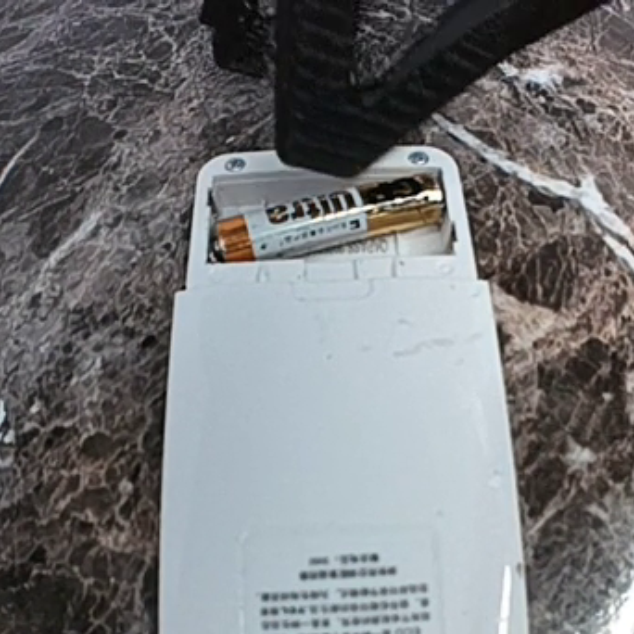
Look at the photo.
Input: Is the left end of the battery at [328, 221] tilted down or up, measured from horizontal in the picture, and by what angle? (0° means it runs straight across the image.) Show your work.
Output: Ends: left [212, 250]; right [444, 197]
Result: 13° down.
